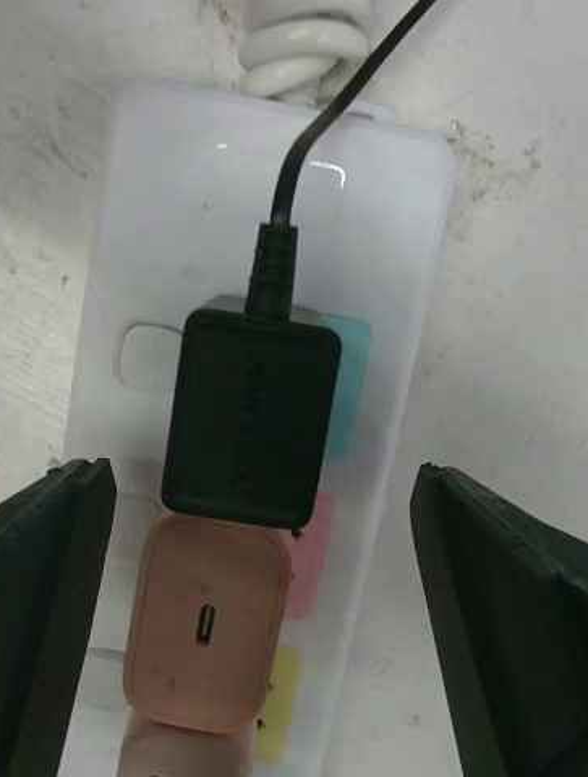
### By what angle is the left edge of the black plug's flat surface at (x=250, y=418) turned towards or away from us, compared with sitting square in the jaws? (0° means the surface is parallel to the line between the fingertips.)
0°

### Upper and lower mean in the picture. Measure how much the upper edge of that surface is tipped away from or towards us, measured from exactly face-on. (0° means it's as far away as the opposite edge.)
Towards us by 12°

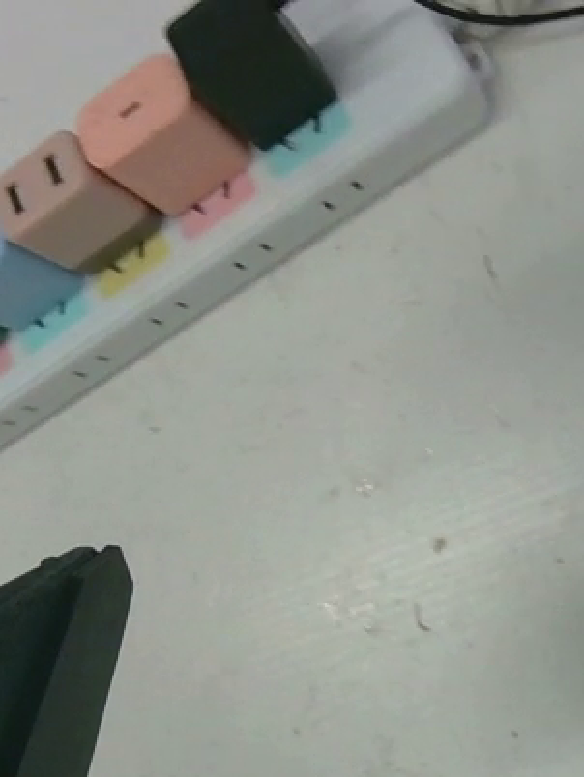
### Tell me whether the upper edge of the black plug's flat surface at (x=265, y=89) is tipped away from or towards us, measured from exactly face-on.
Towards us

